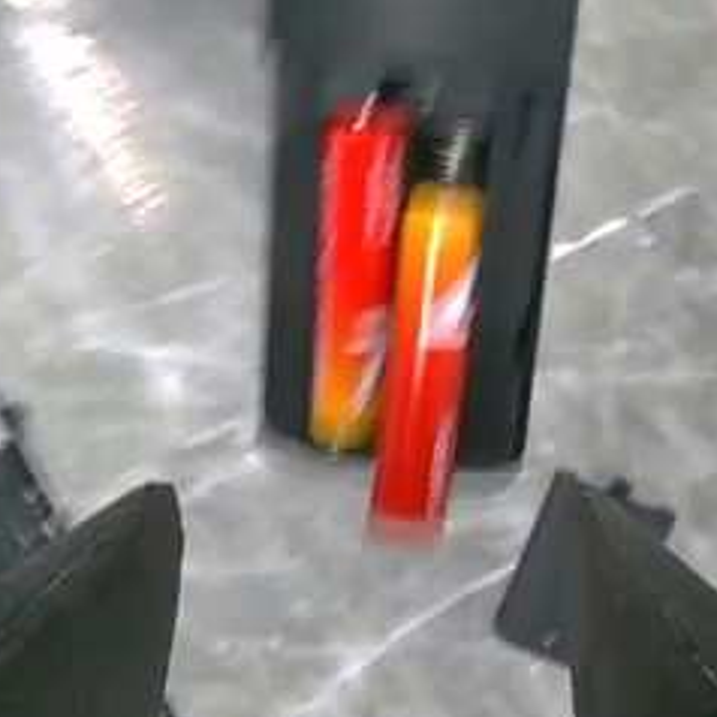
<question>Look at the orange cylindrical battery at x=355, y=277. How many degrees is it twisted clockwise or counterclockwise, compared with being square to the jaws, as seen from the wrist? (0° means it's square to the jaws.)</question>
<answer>Clockwise by 6 degrees.</answer>
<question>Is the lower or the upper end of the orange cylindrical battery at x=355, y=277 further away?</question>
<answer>Lower.</answer>
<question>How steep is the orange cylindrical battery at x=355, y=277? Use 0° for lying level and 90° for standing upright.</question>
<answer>10 degrees.</answer>
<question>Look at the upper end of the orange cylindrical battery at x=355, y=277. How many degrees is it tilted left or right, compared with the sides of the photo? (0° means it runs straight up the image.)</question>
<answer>Right by 4 degrees.</answer>
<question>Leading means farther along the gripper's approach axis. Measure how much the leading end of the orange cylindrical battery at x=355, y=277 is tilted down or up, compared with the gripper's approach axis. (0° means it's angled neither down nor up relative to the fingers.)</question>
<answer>Up by 60 degrees.</answer>
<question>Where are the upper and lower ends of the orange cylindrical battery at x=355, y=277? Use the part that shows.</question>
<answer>x=369, y=99 and x=342, y=451</answer>
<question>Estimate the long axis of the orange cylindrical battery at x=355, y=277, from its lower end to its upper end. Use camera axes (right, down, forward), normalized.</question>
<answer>[0.07, -0.94, -0.34]</answer>
